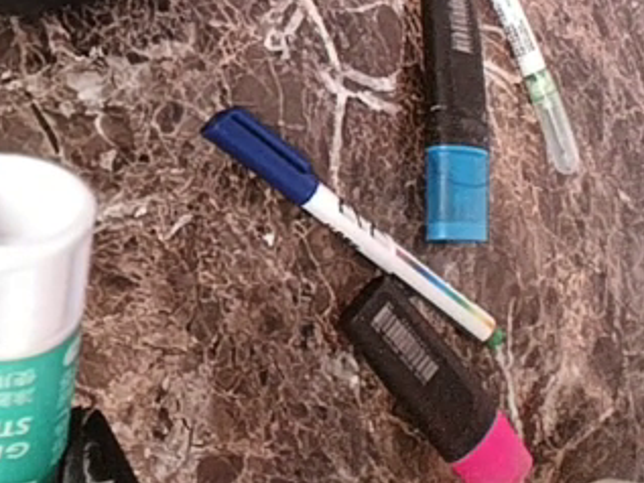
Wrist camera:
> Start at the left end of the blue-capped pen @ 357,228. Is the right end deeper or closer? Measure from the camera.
Deeper
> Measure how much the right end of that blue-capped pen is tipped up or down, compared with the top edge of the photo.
Down by 39°
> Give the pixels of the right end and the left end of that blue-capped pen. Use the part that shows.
499,345 and 212,116
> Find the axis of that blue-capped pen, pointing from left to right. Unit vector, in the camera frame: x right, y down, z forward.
(0.74, 0.56, 0.38)
